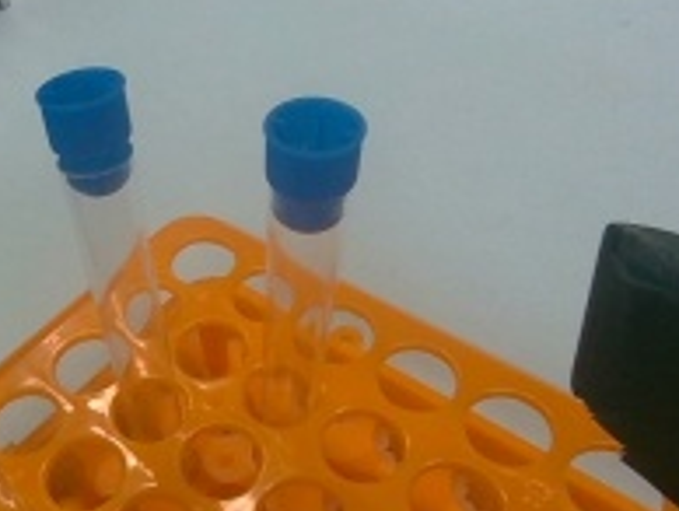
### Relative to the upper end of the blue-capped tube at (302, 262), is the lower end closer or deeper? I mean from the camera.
deeper

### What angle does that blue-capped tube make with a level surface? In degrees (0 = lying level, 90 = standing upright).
85°

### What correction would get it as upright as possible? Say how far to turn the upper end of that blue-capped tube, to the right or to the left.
turn it 4° left

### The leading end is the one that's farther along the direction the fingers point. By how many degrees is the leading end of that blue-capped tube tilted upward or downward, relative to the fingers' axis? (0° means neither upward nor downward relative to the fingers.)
59° down

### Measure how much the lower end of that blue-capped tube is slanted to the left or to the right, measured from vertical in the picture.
5° left

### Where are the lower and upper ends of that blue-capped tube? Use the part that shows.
(287, 425) and (317, 98)

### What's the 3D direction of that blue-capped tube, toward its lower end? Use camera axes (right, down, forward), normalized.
(-0.09, 0.66, 0.75)

